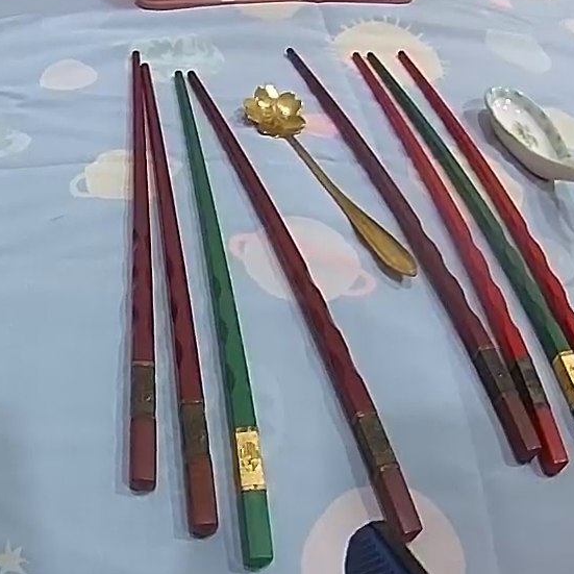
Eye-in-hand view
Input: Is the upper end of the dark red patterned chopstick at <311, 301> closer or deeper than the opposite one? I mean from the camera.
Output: deeper
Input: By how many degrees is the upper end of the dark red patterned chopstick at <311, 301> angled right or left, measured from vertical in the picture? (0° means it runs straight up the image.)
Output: left by 25°
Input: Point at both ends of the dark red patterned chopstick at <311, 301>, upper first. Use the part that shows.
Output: <188, 72> and <409, 541>
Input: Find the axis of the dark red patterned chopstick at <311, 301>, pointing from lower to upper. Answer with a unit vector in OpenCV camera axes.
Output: x=-0.34, y=-0.73, z=0.60
